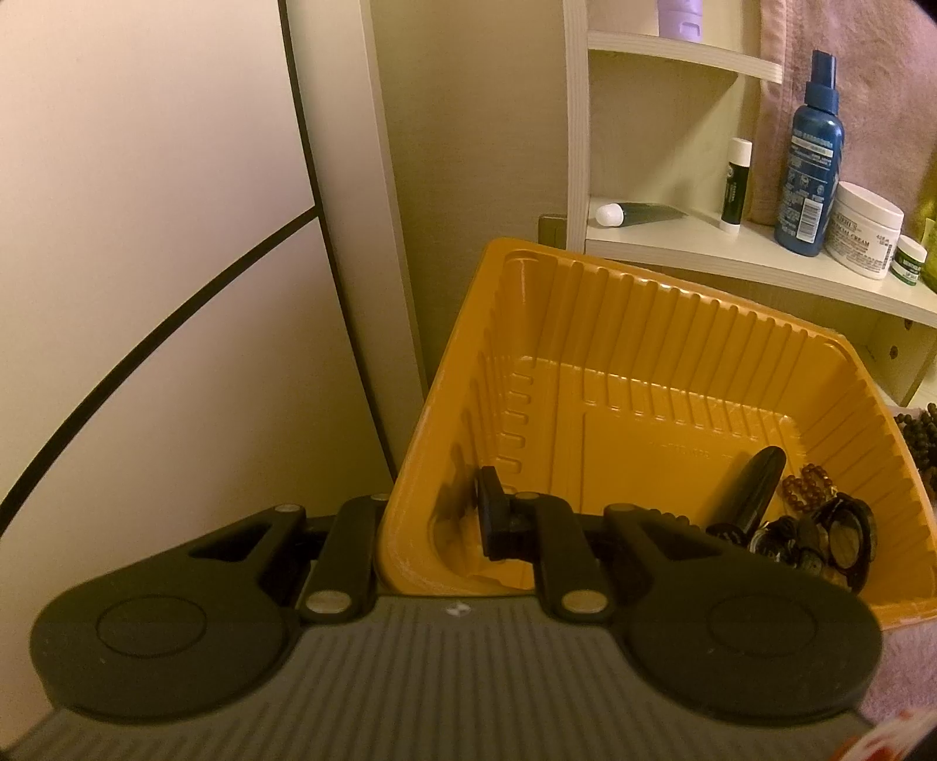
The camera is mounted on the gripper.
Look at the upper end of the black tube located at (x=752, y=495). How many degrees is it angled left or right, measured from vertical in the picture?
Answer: 26 degrees right.
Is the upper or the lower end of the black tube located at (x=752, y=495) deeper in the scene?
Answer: Upper.
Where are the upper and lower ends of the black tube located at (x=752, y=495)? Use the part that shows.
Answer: (x=774, y=445) and (x=727, y=544)
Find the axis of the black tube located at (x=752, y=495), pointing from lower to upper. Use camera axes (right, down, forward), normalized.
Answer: [0.73, -0.44, 0.52]
